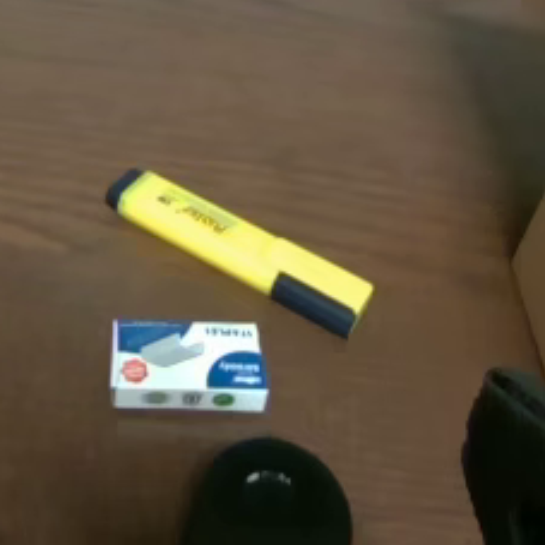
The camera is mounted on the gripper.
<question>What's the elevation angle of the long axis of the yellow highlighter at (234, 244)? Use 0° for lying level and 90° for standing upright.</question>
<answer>0 degrees.</answer>
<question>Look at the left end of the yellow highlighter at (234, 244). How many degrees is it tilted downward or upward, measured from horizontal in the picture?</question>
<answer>Up by 28 degrees.</answer>
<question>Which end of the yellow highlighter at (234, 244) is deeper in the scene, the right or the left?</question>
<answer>Left.</answer>
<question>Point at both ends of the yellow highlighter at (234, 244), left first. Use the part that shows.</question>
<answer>(114, 181) and (362, 312)</answer>
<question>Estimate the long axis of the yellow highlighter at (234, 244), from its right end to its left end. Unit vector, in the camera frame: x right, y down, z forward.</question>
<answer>(-0.86, -0.45, 0.22)</answer>
